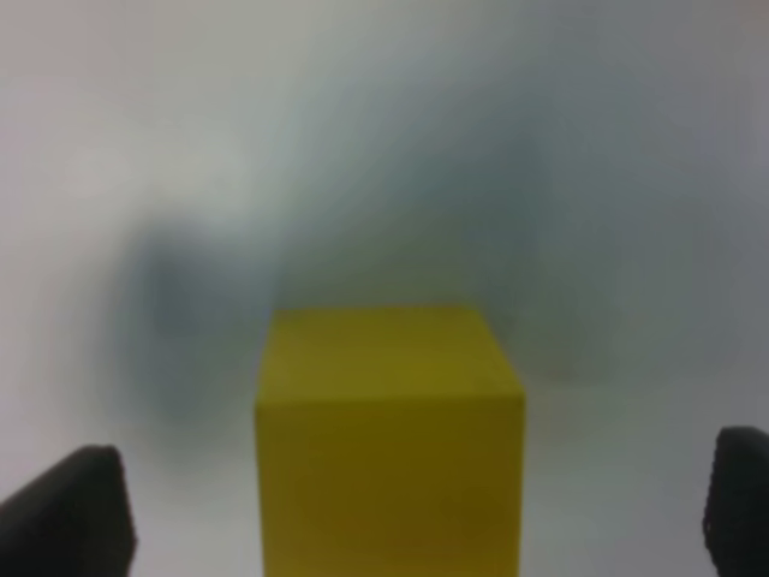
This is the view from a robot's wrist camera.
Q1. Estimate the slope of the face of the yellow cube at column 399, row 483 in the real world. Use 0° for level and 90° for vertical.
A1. 2 degrees

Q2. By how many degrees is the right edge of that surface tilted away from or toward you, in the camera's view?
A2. Away from me by 8 degrees

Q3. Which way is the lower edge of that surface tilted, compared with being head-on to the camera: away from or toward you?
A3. Away from me

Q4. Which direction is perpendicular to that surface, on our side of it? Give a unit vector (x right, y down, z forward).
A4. x=0.11, y=0.24, z=-0.96

